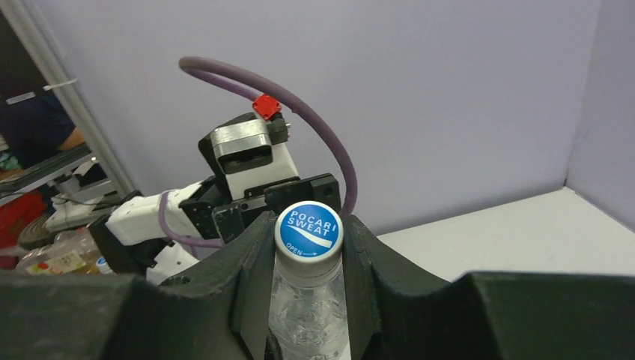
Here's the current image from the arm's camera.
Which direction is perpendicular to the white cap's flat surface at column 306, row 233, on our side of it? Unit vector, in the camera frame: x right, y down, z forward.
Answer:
x=-0.02, y=-0.57, z=-0.82
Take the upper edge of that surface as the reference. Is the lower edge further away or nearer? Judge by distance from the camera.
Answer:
nearer
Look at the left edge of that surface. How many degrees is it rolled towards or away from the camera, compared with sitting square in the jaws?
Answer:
away by 2 degrees
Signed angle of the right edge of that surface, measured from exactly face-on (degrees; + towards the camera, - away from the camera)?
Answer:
3
